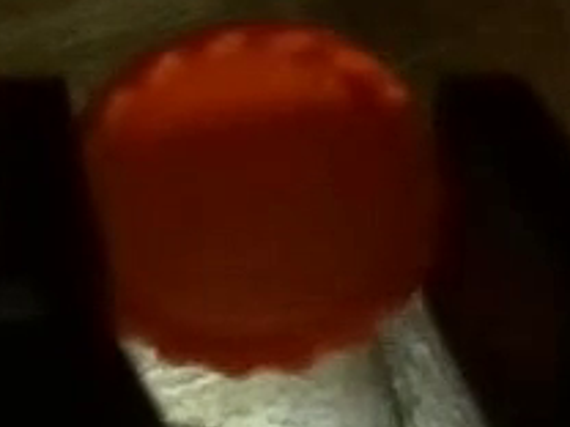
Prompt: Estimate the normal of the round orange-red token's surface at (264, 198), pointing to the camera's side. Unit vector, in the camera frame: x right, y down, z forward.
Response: [0.22, -0.02, -0.98]

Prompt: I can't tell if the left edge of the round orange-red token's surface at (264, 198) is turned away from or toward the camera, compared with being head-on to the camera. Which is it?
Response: toward the camera

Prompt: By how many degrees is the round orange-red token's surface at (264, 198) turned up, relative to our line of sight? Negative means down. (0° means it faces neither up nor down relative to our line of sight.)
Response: 1

